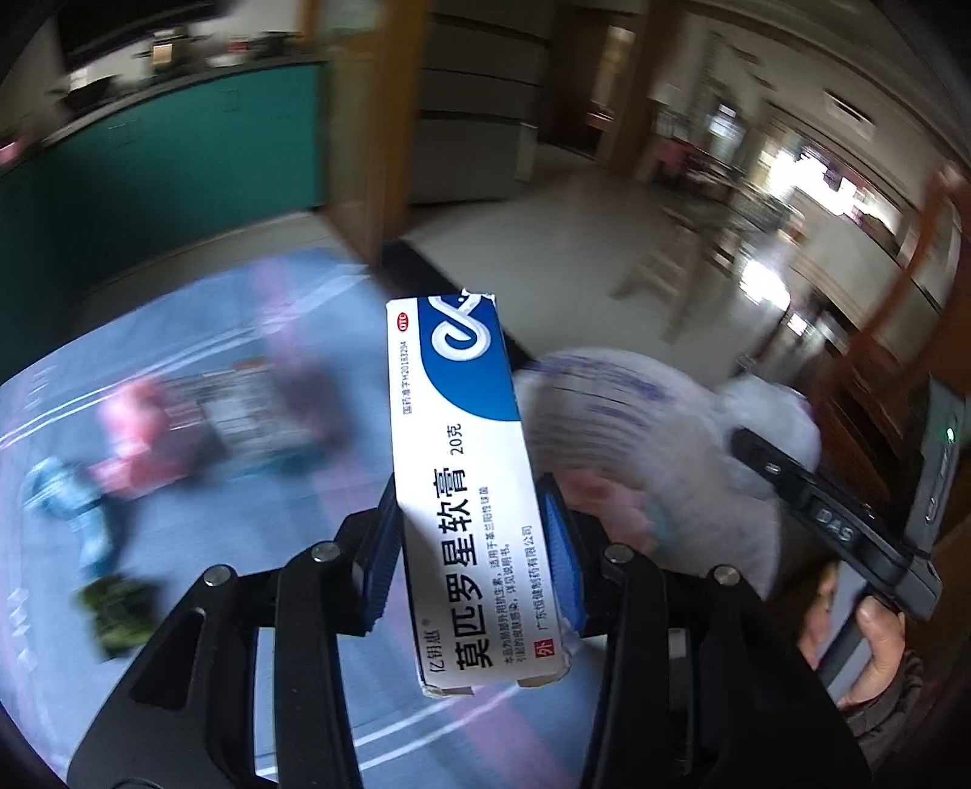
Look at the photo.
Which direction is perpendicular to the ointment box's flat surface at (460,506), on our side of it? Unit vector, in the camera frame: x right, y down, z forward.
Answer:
x=0.04, y=-0.45, z=-0.89
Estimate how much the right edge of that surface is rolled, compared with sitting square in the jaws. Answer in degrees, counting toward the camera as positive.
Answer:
1
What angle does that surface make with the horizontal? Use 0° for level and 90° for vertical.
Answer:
17°.
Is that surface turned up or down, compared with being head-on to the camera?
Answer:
Up.
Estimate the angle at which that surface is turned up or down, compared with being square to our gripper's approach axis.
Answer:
Up by 43°.
